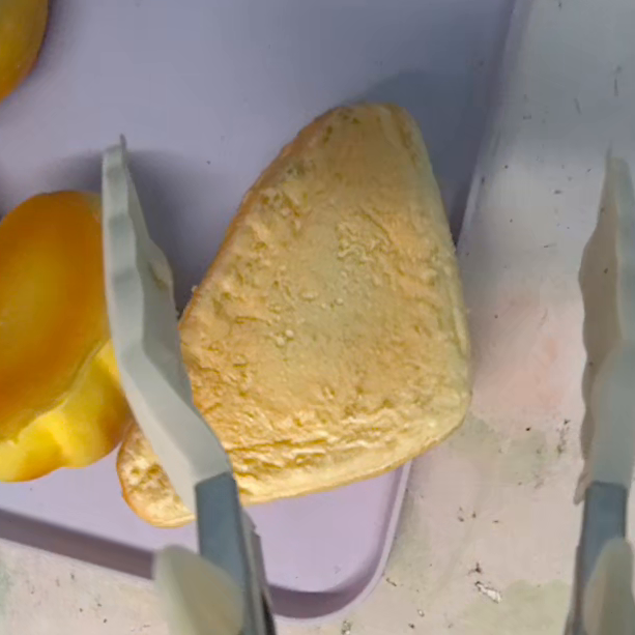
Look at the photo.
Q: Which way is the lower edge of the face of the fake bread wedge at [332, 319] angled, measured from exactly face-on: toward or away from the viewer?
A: toward the viewer
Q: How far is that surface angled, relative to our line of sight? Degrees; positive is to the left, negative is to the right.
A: -5
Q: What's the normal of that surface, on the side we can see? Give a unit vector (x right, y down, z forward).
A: x=0.07, y=-0.35, z=-0.93
